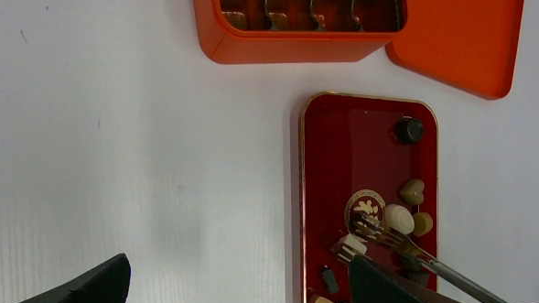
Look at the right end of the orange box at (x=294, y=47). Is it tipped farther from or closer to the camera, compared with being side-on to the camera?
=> Farther
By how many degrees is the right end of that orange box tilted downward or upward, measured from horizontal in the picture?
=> Up by 1°
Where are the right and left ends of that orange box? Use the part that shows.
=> (x=399, y=46) and (x=194, y=48)
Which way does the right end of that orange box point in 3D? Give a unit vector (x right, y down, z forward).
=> [0.92, -0.09, 0.37]
